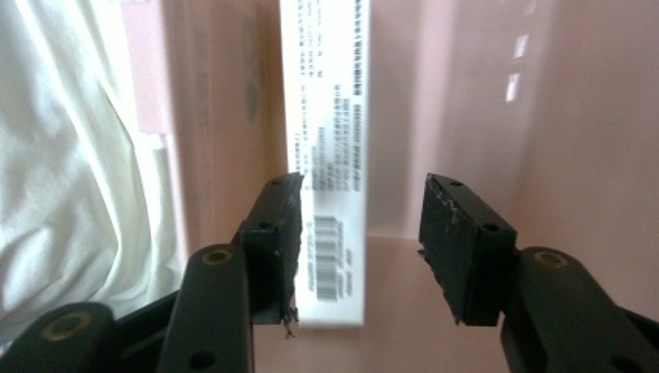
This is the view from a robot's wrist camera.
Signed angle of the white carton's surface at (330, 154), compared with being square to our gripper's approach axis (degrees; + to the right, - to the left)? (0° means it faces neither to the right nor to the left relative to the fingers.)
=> -6
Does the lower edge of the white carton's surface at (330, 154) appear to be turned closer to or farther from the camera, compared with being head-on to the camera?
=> farther from the camera
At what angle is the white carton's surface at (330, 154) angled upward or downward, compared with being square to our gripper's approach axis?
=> downward by 1°
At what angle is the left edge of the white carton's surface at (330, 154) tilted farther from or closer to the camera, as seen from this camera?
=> farther from the camera by 6°
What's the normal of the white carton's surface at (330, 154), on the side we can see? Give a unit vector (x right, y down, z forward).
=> [-0.10, 0.32, -0.94]
